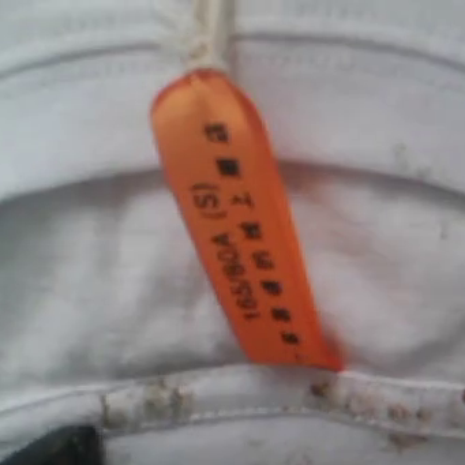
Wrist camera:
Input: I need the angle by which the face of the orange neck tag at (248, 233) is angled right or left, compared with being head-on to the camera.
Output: Left by 11 deg
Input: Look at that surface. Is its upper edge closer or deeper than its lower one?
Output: Closer
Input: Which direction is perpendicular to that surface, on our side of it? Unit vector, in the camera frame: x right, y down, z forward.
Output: x=-0.19, y=0.42, z=-0.89
